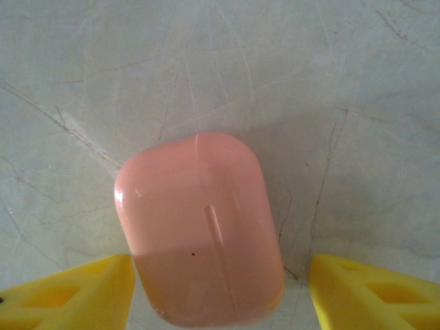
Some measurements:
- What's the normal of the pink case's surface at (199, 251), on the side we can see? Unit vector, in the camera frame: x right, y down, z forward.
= [-0.15, 0.20, -0.97]
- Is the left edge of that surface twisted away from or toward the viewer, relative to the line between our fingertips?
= away
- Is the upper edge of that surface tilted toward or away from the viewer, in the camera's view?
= toward
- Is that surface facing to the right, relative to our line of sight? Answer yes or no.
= no
